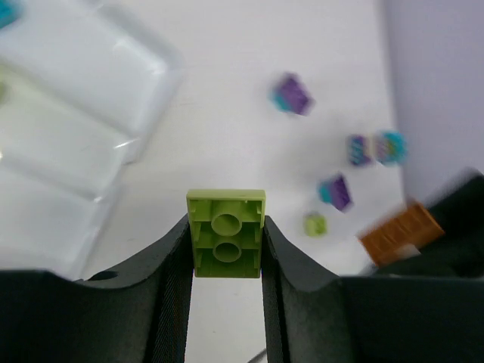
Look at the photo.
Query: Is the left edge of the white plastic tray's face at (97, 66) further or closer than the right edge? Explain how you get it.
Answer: Normal (right, down, forward): [0.59, 0.03, -0.80]
Result: Closer
